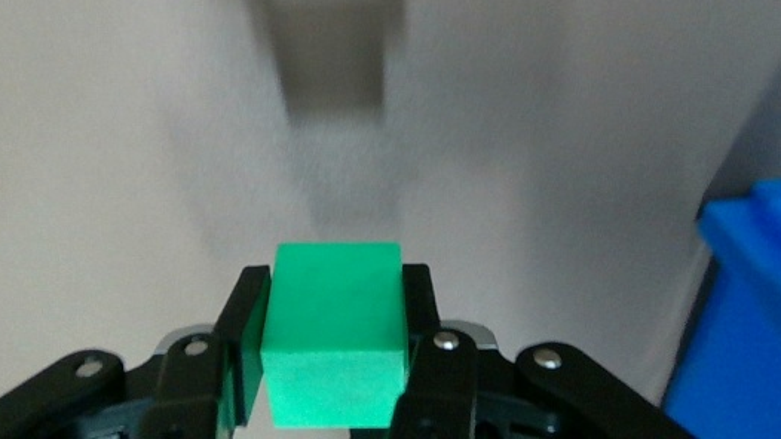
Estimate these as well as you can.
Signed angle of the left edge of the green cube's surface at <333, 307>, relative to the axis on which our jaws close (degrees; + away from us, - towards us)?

-2

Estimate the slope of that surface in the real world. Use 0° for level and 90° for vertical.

89°

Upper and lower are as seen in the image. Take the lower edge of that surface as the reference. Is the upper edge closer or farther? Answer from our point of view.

farther

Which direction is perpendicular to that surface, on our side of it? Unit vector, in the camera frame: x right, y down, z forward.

x=0.04, y=-0.73, z=-0.68

